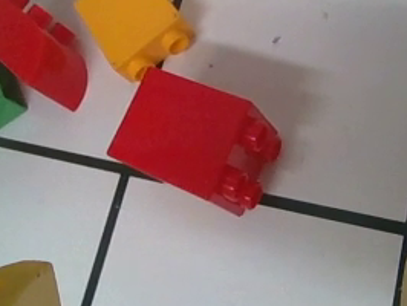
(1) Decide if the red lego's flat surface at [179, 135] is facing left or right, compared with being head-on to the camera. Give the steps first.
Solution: Normal (right, down, forward): [-0.34, -0.23, -0.91]
Result: Left.
